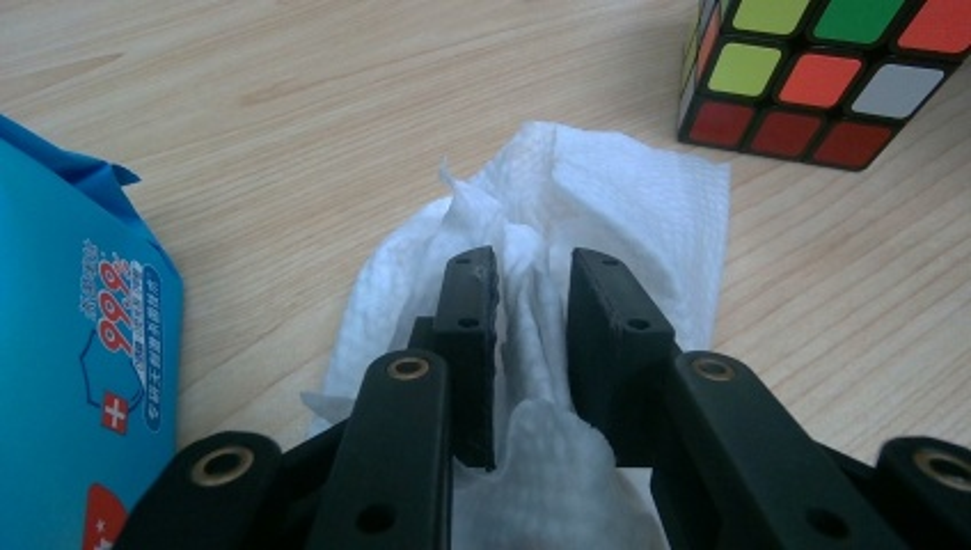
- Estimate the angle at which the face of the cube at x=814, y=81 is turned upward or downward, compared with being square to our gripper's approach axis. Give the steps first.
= Normal (right, down, forward): [-0.27, 0.82, -0.51]
Fingers: [0.00, -0.30, 0.95]
Result: 41° downward.
